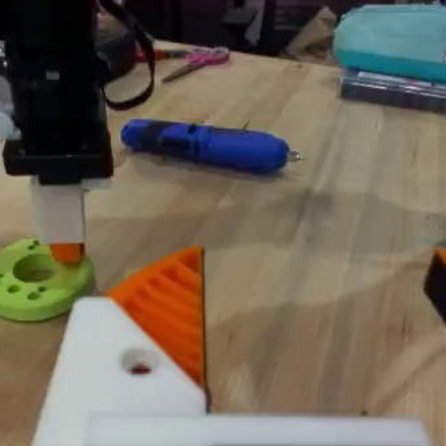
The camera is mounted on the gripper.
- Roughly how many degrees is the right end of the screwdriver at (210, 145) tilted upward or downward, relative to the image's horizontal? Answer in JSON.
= {"direction": "down", "degrees": 9}
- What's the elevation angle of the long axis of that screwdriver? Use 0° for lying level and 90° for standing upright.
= 2°
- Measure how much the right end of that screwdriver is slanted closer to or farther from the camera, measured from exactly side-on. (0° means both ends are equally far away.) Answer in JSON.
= {"direction": "closer", "degrees": 17}
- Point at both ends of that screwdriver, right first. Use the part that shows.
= (299, 160) and (121, 131)
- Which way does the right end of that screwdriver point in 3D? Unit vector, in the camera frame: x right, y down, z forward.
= x=0.95, y=0.19, z=-0.24
